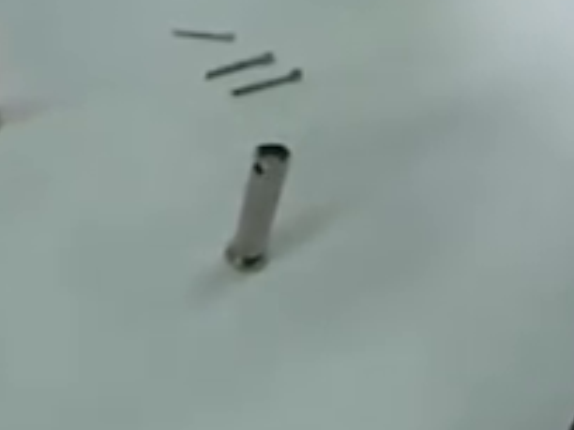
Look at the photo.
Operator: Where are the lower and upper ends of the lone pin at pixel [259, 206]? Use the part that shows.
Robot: [242, 269] and [276, 143]
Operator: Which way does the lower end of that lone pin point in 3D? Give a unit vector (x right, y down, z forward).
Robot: [-0.20, 0.66, 0.72]
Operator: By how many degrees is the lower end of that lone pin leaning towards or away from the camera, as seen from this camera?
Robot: 47° away
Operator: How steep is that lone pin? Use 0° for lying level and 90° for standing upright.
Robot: 89°
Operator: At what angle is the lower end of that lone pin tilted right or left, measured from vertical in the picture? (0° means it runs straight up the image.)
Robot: 15° left
